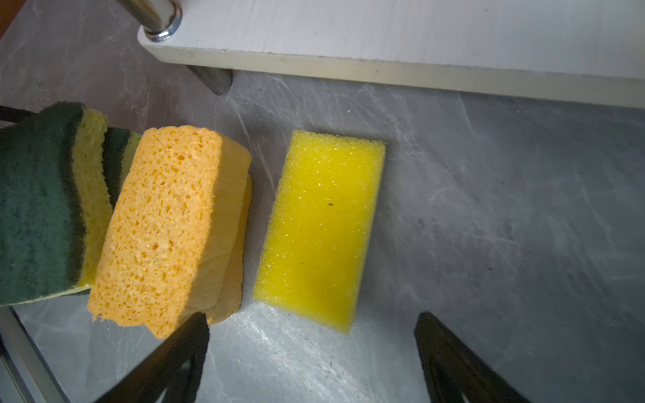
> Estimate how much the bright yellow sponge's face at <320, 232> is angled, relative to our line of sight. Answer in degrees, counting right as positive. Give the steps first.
Normal (right, down, forward): (-0.21, -0.14, -0.97)
Result: -12
